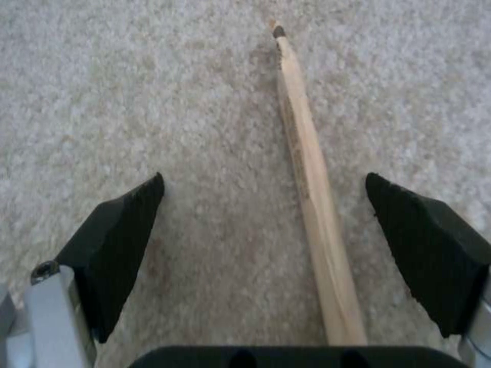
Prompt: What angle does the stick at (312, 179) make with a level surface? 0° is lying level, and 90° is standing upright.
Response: 4 deg

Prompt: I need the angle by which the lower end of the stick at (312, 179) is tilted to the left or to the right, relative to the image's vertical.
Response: 13 deg right

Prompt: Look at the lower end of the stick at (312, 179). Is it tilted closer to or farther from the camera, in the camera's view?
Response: closer

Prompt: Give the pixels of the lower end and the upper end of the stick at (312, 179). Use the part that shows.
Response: (349, 347) and (276, 19)

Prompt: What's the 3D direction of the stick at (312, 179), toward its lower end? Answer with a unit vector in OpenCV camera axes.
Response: x=0.17, y=0.91, z=-0.37

